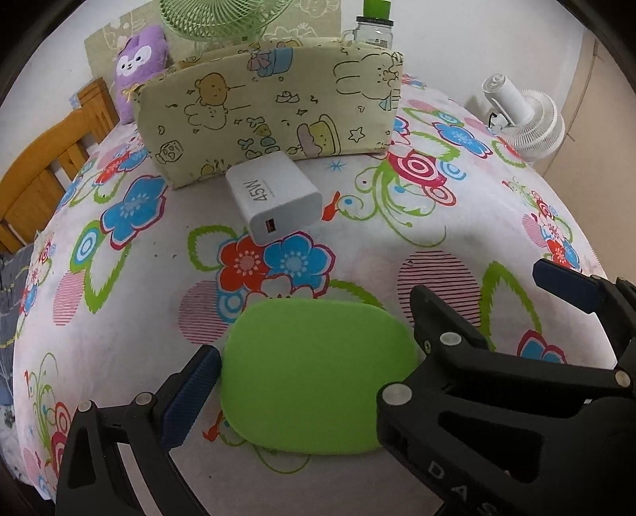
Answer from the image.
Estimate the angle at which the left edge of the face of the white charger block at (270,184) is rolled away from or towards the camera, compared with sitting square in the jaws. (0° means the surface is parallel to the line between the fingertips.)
0°
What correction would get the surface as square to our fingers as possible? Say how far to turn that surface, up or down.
turn it 45° down
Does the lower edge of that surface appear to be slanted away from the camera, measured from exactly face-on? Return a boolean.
false
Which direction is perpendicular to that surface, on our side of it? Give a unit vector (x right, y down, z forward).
[0.01, -0.56, -0.83]
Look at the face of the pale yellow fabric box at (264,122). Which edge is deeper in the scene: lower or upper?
lower
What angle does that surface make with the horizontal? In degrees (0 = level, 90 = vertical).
87°
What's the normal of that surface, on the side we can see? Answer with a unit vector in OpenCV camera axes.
[0.21, 0.84, -0.51]
